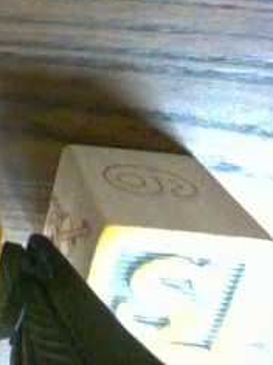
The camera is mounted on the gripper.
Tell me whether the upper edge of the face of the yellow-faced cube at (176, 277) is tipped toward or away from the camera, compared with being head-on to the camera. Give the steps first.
Normal (right, down, forward): (0.30, 0.48, -0.82)
Result: toward

